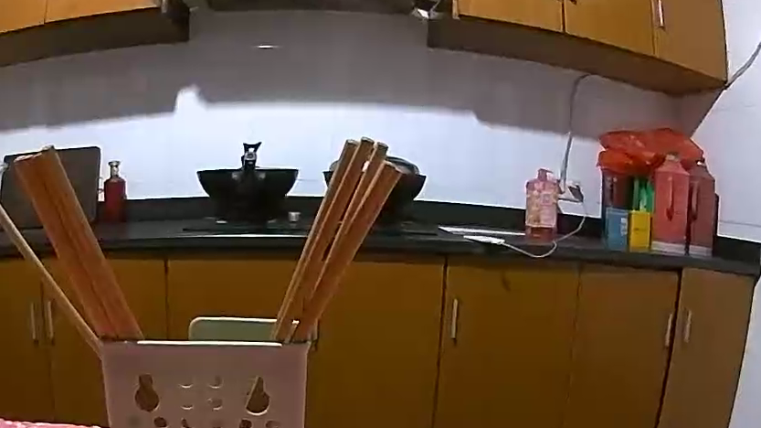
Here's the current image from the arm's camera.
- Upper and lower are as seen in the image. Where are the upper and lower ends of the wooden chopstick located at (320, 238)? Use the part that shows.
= (363, 137) and (278, 340)
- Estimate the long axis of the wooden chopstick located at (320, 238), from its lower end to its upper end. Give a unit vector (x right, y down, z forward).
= (0.40, -0.88, -0.25)
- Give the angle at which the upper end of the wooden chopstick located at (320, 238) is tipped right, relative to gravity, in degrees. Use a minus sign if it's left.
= 20
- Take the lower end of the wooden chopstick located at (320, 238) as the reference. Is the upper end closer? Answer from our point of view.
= yes
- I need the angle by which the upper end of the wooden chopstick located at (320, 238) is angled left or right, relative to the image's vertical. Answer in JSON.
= {"direction": "right", "degrees": 23}
